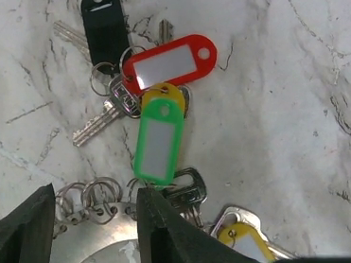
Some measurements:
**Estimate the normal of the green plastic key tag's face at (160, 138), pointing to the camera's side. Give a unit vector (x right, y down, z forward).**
x=-0.13, y=0.12, z=-0.99

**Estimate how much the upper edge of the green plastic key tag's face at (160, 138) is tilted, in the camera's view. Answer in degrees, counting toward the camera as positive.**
8

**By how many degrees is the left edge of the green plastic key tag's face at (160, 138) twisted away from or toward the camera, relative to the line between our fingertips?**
Away by 18 degrees.

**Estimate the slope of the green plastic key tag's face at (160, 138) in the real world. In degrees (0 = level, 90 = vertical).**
6 degrees.

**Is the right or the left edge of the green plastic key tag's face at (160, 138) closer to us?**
Right.

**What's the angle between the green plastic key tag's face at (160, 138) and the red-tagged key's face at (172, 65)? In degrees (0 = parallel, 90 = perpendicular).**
11 degrees.

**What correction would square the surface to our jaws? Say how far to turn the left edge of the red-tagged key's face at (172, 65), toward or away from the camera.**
Turn it toward the camera by 9 degrees.

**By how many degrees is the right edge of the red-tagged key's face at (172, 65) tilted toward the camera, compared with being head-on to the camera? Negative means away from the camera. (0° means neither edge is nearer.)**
-2

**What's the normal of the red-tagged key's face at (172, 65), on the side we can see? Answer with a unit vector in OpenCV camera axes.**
x=0.04, y=0.02, z=-1.00

